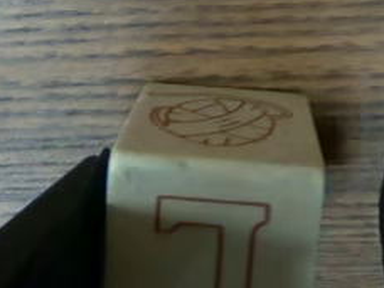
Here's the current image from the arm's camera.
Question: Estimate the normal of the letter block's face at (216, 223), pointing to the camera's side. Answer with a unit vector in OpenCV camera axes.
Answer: x=-0.08, y=0.37, z=-0.93

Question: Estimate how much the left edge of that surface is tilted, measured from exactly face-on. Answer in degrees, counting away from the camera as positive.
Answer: 2

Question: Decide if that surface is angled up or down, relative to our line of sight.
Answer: Down.

